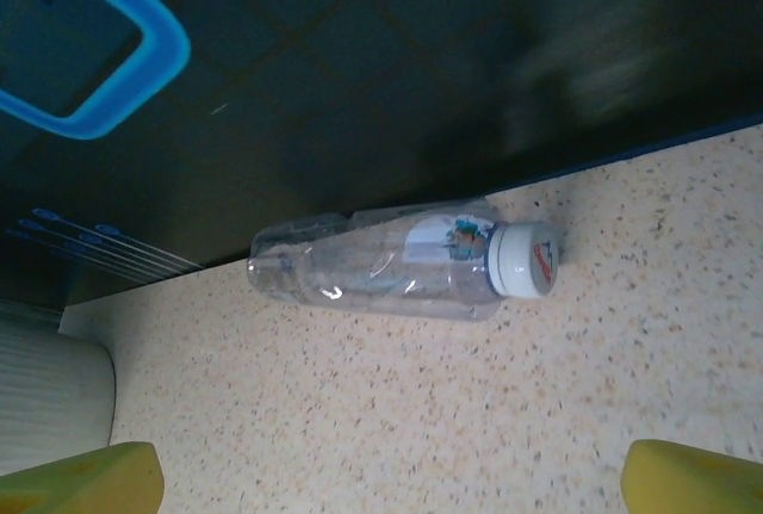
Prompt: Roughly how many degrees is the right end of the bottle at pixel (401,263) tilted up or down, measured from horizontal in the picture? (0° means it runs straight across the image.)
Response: 0°

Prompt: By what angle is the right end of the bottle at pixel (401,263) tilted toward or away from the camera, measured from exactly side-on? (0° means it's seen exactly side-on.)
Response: toward by 40°

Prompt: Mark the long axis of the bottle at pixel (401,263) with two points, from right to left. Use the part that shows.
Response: (557,263) and (248,263)

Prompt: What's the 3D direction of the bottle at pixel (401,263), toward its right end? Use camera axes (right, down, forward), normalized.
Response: (0.79, -0.01, -0.61)

